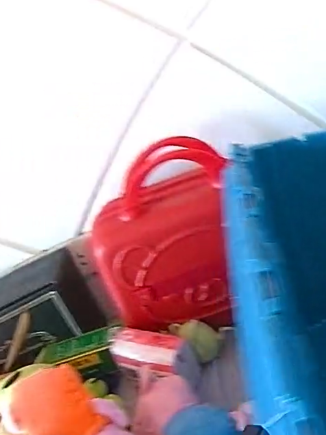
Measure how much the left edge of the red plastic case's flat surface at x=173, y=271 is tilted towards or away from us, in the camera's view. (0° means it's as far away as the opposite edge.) Towards by 3 degrees
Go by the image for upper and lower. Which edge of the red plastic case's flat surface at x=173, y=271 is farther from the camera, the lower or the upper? Lower
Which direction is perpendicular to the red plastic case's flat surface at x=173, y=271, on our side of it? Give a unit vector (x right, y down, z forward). (0.01, 0.40, -0.92)
